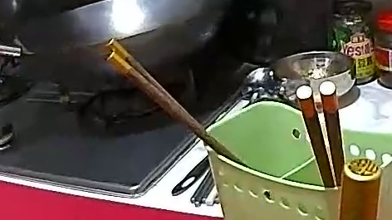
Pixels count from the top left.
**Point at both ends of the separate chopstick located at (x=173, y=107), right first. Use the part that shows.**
(x=241, y=168) and (x=106, y=44)

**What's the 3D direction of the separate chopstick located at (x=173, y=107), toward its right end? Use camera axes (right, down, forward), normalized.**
(0.68, 0.62, 0.39)

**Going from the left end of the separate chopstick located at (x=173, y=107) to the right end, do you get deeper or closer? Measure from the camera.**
Deeper

